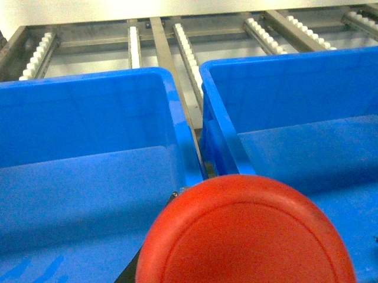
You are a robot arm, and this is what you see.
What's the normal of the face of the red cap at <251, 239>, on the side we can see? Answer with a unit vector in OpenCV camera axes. [-0.01, -0.35, -0.94]
